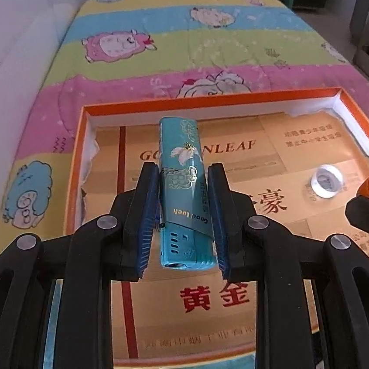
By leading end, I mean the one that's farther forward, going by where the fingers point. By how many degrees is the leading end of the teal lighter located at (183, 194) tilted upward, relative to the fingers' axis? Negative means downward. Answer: 33
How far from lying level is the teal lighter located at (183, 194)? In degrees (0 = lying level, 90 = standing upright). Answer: 8 deg.
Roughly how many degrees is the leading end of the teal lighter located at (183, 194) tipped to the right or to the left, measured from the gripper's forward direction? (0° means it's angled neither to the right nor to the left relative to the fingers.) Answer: 4 deg to the left.
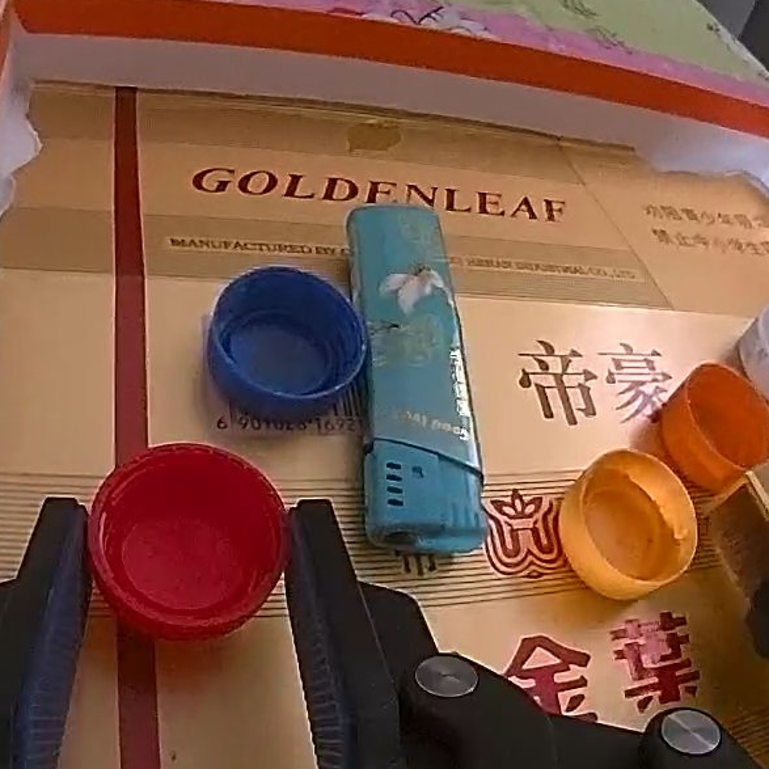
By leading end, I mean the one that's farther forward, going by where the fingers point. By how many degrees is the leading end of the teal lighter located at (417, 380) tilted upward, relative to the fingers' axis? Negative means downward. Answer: 37
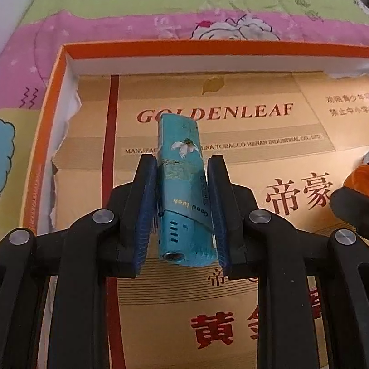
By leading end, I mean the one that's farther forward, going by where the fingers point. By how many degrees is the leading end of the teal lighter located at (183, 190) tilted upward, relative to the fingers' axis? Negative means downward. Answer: 27
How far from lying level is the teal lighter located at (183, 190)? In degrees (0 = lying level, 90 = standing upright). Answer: 4 deg.
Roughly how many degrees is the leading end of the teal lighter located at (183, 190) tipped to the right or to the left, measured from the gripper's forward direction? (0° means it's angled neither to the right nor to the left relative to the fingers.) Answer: 5 deg to the left.
